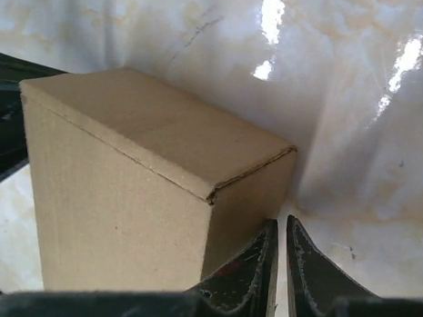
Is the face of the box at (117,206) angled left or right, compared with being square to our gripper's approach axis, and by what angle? 31 degrees left
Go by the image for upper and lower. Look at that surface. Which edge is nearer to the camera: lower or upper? Upper
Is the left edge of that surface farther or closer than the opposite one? Farther
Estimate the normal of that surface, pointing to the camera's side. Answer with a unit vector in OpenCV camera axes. [-0.63, 0.29, -0.72]
